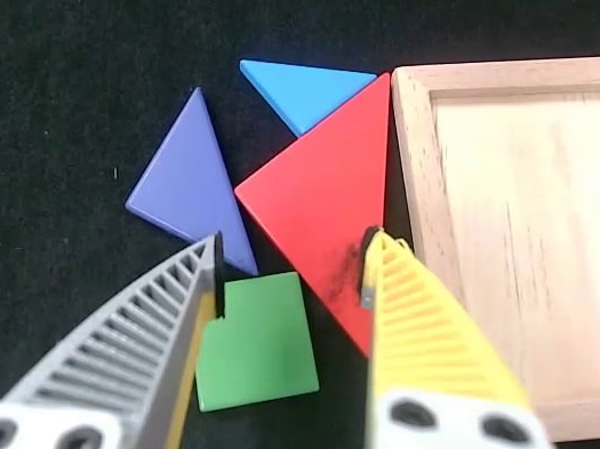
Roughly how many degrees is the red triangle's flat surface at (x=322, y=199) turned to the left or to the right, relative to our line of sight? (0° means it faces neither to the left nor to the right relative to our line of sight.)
10 deg to the right
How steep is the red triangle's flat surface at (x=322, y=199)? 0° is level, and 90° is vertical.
2 deg
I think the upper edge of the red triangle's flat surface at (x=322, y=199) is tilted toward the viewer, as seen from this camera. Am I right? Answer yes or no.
No
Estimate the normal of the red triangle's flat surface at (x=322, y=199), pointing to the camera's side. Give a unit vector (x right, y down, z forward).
x=0.13, y=-0.15, z=-0.98
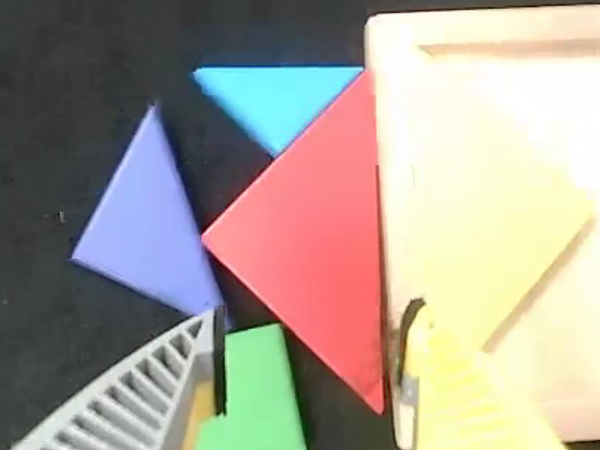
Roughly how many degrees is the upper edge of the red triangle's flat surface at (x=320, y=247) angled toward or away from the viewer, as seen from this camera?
5 deg away from the viewer
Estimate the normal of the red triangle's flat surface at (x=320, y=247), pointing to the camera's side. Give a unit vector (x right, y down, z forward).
x=0.08, y=-0.12, z=-0.99
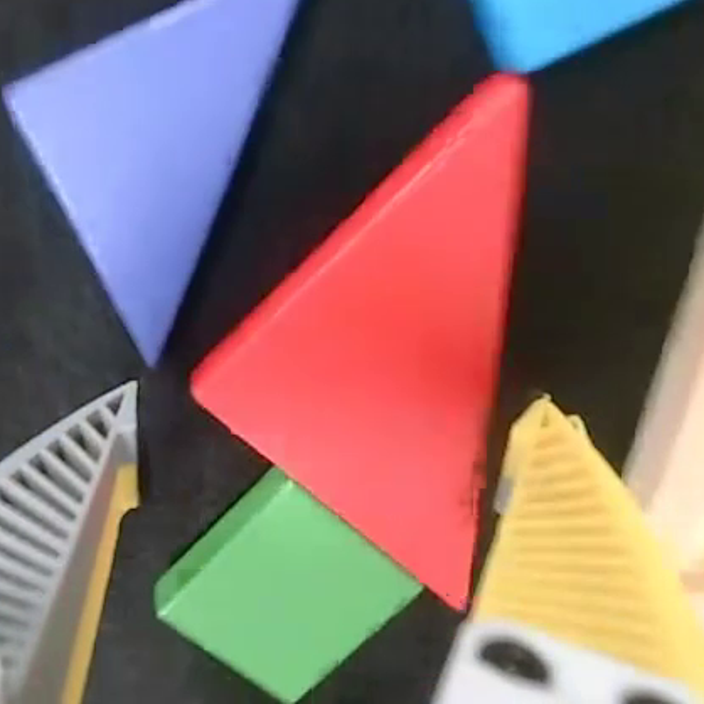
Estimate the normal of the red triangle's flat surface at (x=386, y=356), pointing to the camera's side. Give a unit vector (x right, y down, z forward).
x=0.22, y=0.46, z=-0.86
